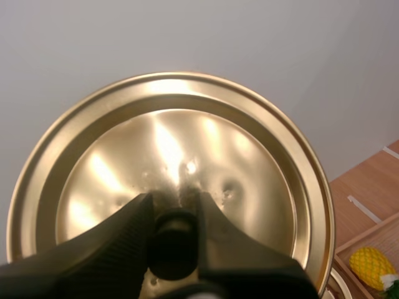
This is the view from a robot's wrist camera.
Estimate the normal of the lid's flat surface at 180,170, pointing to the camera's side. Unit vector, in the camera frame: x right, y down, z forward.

[0.00, -0.03, -1.00]

